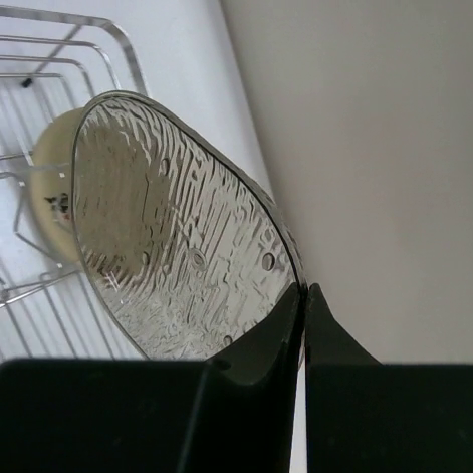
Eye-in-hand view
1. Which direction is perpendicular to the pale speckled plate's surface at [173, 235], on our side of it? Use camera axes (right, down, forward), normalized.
(-0.59, 0.21, -0.78)
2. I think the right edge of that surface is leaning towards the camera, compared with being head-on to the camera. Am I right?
yes
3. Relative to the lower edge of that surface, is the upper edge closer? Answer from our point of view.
yes
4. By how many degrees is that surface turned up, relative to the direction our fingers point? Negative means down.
36
